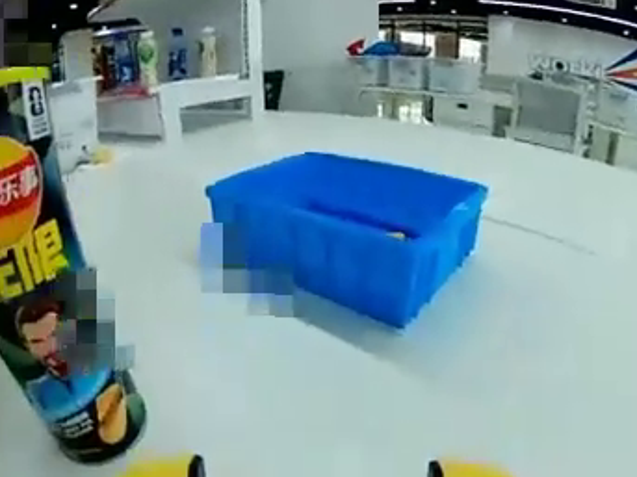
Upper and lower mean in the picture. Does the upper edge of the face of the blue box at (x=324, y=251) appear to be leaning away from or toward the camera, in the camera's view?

toward

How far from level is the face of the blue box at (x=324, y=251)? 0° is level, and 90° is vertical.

87 degrees

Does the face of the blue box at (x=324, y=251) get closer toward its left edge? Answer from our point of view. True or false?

false

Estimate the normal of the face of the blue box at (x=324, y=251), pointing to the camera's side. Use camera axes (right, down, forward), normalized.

x=-0.62, y=0.40, z=-0.67

